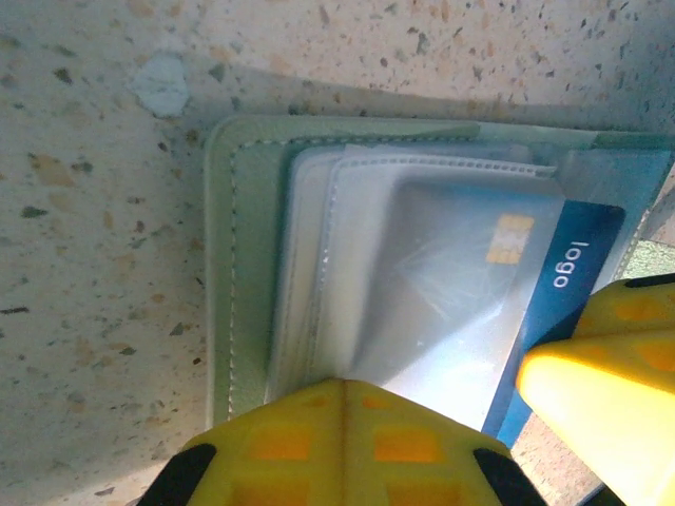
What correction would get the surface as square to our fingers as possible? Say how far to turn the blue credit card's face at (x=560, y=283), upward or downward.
turn it 3° up

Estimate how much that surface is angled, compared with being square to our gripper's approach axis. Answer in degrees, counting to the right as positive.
-1

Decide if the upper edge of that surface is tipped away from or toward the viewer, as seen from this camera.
toward

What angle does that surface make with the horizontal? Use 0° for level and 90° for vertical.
33°

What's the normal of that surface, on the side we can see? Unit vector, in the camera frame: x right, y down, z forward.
(-0.03, 0.50, -0.87)

